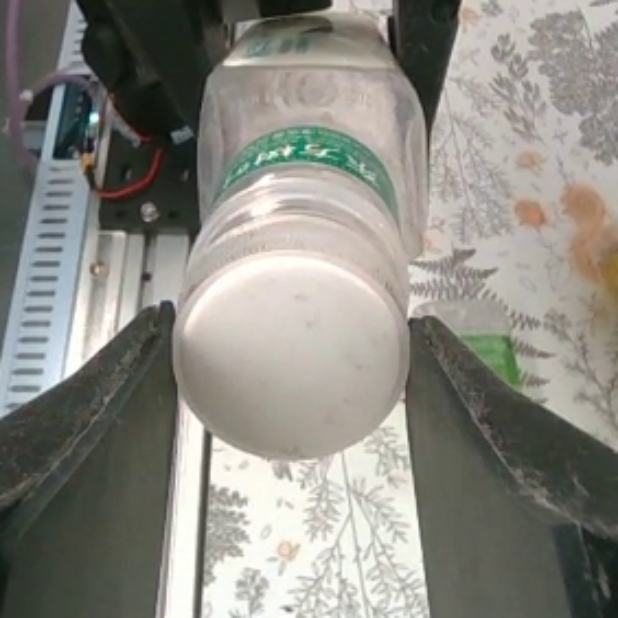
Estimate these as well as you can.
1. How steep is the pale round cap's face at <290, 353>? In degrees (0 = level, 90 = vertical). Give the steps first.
Normal (right, down, forward): [0.01, 0.39, -0.92]
Up: [0.01, -0.44, -0.90]
Result: 49 degrees
